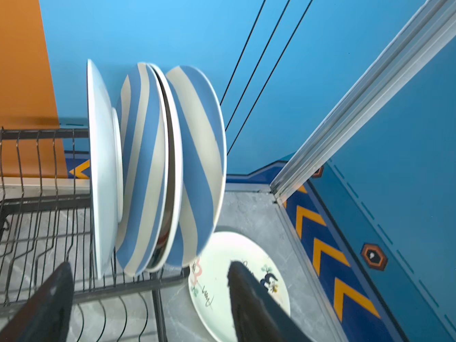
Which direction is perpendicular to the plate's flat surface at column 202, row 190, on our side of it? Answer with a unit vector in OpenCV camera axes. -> [-0.68, 0.02, -0.73]
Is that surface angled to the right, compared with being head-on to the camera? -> No.
